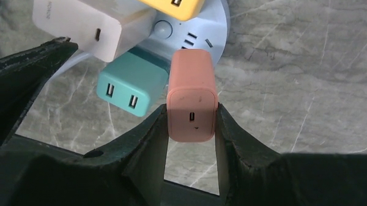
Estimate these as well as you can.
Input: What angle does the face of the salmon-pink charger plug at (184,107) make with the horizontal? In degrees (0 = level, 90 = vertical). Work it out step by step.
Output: Normal (right, down, forward): (-0.02, 0.62, -0.78)
Up: (-0.23, 0.52, -0.82)
Result: 14°.
